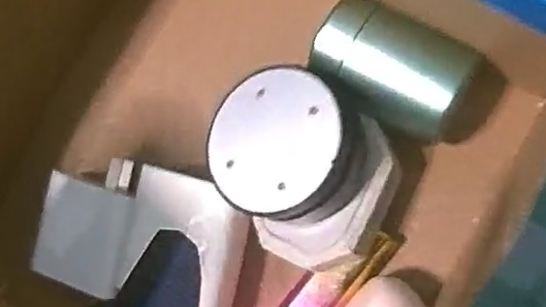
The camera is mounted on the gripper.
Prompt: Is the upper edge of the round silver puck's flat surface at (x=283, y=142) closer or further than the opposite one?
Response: Further.

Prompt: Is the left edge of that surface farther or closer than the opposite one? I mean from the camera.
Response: Farther.

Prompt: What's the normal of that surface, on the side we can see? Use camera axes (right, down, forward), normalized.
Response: [-0.44, -0.22, -0.87]

